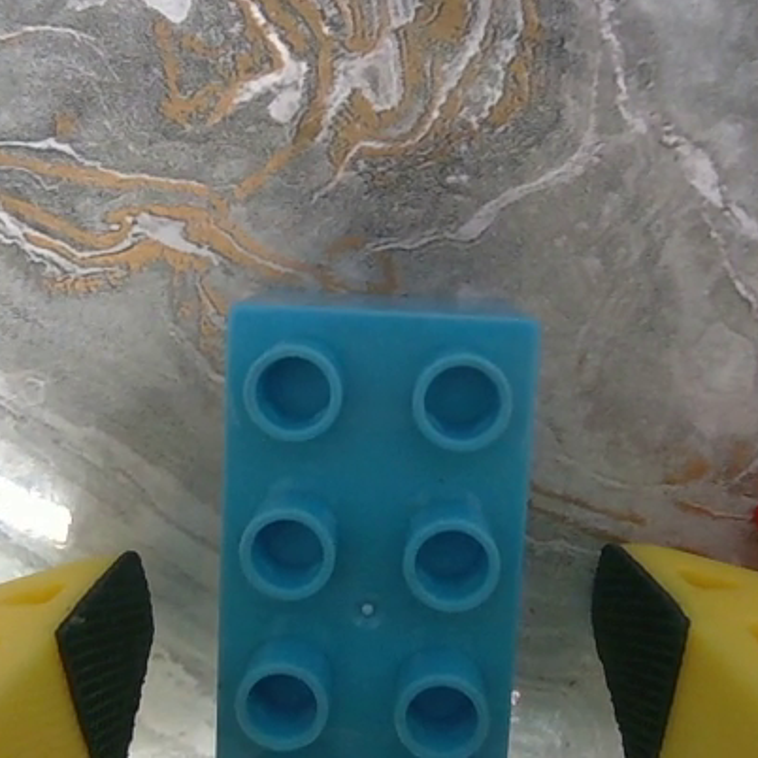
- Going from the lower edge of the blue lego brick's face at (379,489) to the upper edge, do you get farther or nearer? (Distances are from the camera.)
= Nearer.
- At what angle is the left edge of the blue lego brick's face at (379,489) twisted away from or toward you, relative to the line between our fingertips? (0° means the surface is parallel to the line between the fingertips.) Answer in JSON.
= {"direction": "away", "degrees": 2}
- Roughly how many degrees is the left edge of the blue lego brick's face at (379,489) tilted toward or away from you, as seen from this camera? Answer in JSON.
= {"direction": "away", "degrees": 1}
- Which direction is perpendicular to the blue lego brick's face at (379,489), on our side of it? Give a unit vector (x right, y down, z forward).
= (-0.01, 0.20, -0.98)
